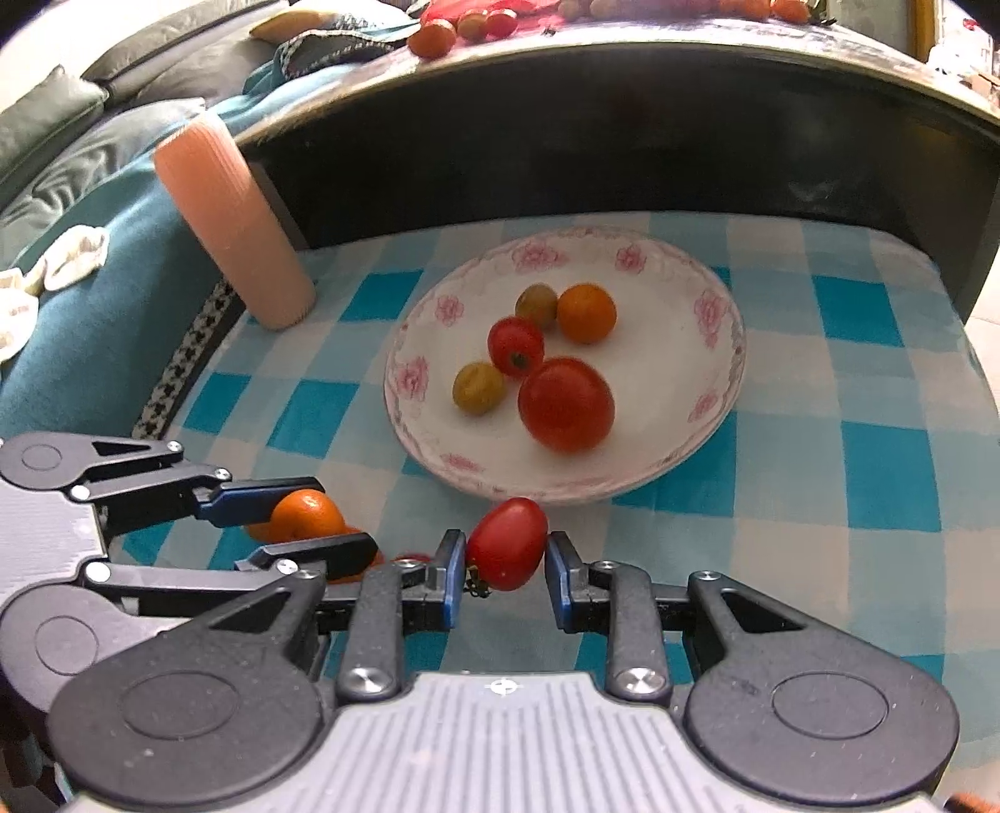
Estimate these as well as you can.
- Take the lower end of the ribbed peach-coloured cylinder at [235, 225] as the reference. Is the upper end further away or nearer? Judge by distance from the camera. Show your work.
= Ends: upper [177, 130]; lower [299, 320]
Axis, lower to upper (right, down, forward): (-0.22, -0.58, -0.79)
Result: Nearer.
